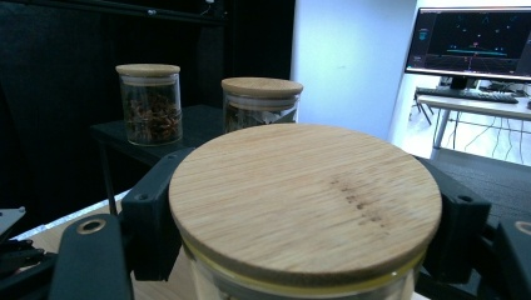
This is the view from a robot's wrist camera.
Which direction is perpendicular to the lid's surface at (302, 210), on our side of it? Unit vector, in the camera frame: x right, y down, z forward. (0.00, -0.87, -0.49)
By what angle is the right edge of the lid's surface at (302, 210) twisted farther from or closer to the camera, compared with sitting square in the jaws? 1° closer.
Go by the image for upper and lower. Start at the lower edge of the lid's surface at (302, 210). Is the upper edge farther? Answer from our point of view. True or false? True.
